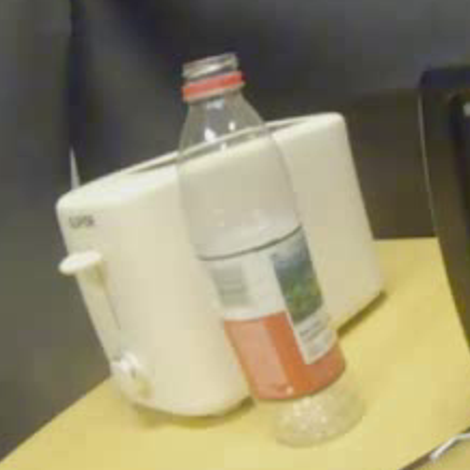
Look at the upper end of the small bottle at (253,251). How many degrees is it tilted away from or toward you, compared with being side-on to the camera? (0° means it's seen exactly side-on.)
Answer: Toward by 13°
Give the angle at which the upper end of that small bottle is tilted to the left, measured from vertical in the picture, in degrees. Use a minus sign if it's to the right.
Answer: 17
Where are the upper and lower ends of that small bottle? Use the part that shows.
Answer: (211,56) and (328,439)
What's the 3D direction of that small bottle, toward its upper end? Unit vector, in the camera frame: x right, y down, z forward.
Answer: x=-0.28, y=-0.94, z=-0.17
